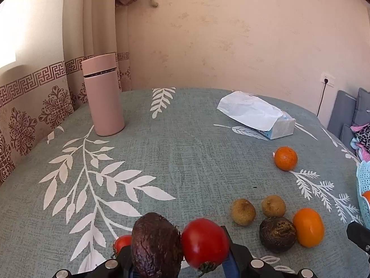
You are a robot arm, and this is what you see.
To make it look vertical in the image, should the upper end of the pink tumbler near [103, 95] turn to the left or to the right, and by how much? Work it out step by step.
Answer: Ends: upper [97, 56]; lower [112, 134]
Result: turn it to the right by 11°
